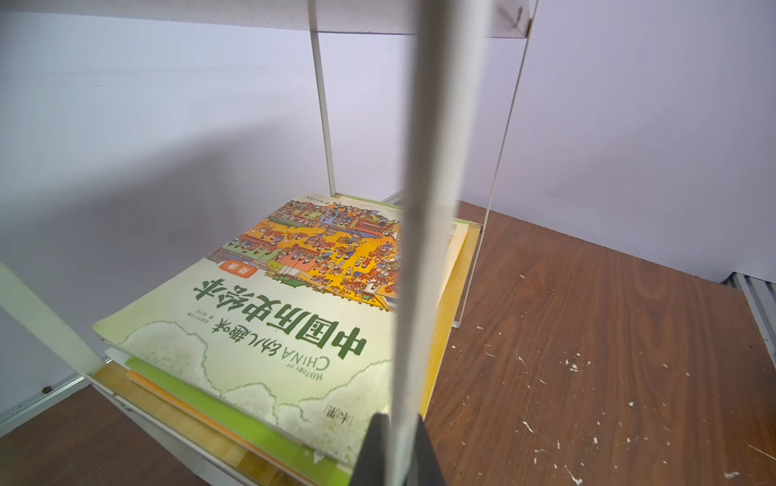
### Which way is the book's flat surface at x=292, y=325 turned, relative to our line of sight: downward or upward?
Upward.

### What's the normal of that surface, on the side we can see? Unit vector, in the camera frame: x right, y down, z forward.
[0.00, -0.80, -0.60]

